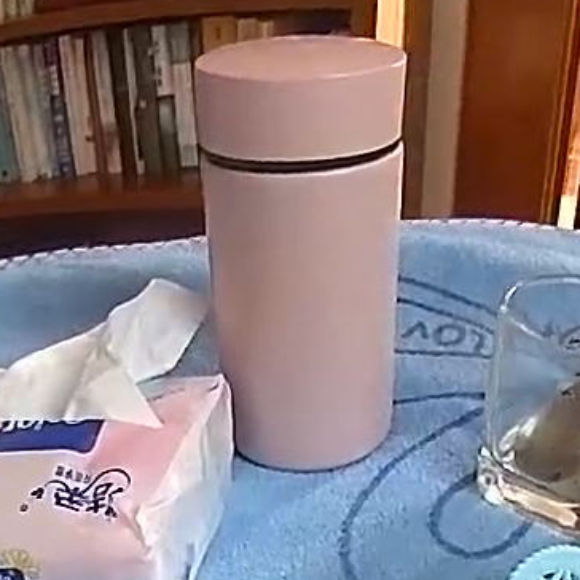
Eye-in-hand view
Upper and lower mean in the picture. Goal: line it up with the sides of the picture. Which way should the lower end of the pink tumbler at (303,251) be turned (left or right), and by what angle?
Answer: turn it 2 degrees left
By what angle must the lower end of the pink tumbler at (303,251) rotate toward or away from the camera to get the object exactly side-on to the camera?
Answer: turn it 29 degrees toward the camera
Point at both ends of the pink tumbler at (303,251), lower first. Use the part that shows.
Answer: (315,471) and (296,35)
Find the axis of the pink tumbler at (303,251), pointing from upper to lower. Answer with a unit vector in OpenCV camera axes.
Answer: x=0.06, y=0.87, z=0.50
